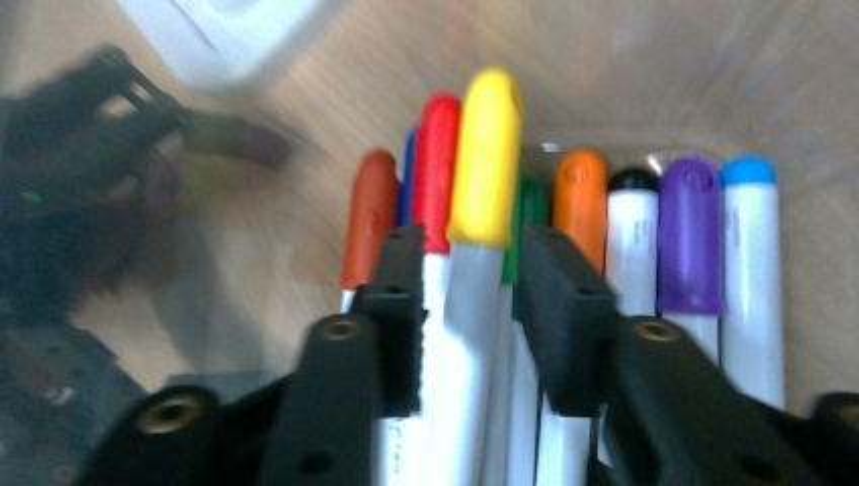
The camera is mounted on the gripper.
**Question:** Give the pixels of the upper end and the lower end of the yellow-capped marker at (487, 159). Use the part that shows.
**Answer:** (497, 68) and (478, 245)

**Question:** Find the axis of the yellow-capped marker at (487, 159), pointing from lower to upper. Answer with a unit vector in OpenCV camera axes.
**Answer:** [0.12, -0.99, 0.07]

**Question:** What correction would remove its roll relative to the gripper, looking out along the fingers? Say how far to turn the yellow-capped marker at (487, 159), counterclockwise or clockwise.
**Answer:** Turn it 7° counterclockwise

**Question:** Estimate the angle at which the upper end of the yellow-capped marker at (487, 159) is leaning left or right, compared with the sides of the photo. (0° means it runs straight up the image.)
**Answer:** 6° right

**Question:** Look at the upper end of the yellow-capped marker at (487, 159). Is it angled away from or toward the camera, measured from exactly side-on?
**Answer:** Away from the camera

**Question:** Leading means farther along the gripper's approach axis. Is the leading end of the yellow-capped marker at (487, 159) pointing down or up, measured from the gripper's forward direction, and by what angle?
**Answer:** 68° up

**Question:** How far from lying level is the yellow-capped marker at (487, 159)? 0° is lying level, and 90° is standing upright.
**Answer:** 0°

